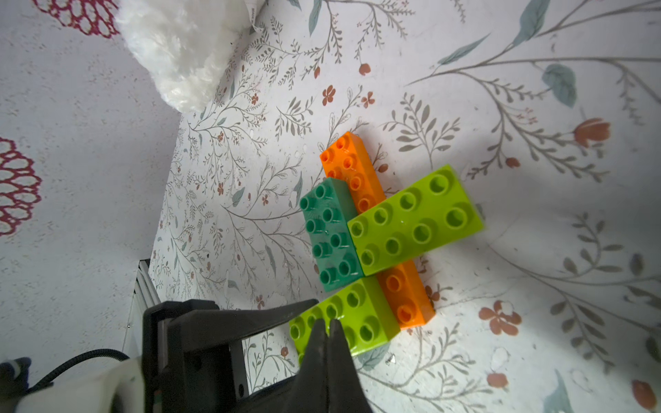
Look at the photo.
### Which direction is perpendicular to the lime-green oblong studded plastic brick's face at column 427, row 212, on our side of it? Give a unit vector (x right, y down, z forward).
(-0.67, -0.15, -0.73)

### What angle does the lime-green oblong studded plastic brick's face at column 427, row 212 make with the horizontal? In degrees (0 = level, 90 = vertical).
5 deg

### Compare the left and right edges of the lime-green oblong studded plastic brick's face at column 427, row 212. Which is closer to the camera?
the right edge

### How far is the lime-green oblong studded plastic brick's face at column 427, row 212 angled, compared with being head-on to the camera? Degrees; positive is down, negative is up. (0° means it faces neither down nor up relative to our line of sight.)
-8

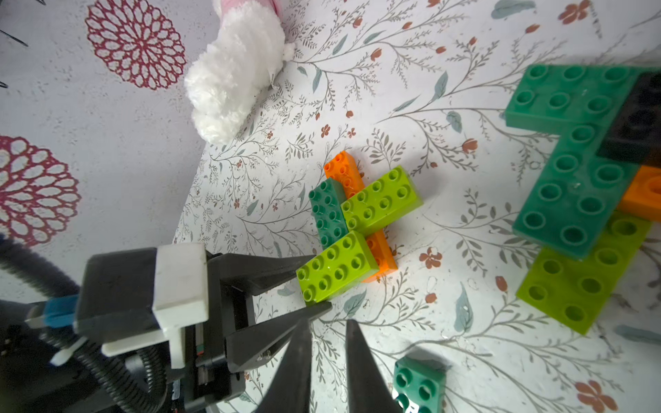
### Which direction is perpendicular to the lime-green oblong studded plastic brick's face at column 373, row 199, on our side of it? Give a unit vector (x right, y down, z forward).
(-0.53, -0.21, -0.82)

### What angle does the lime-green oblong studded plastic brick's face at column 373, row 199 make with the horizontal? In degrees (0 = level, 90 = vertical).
6 deg

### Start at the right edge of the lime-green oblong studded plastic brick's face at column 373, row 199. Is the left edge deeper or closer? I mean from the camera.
deeper

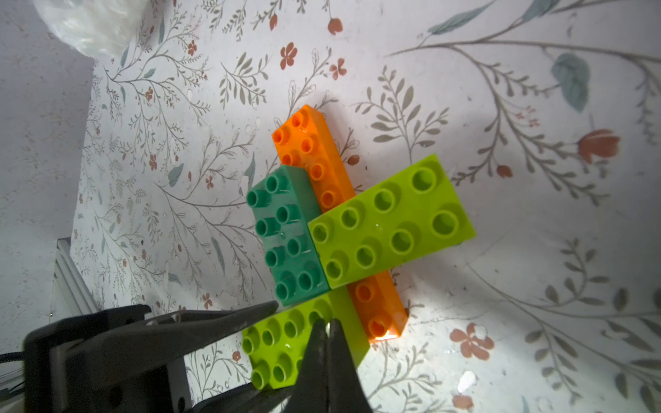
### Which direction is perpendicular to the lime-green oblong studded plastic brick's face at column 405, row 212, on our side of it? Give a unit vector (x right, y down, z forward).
(-0.48, 0.09, -0.87)

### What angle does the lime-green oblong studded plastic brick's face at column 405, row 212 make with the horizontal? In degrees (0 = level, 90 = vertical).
4 deg

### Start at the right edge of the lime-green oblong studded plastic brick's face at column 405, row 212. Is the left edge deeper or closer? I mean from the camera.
deeper

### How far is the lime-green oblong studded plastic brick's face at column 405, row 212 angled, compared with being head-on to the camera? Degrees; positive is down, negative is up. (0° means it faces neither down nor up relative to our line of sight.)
7

